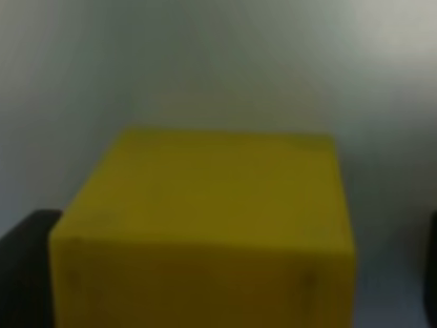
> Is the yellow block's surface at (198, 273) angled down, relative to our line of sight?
Yes
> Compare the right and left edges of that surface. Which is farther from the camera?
Left
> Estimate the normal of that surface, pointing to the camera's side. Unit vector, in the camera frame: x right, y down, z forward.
x=-0.11, y=0.31, z=-0.94
